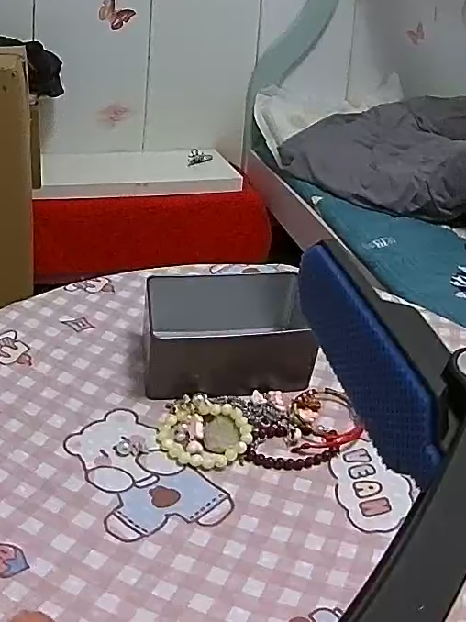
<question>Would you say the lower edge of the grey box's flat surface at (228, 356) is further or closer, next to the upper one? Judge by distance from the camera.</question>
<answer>further</answer>
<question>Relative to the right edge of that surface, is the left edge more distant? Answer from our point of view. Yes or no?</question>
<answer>no</answer>
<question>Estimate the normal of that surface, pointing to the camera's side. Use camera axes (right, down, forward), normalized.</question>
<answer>(0.19, 0.57, -0.80)</answer>
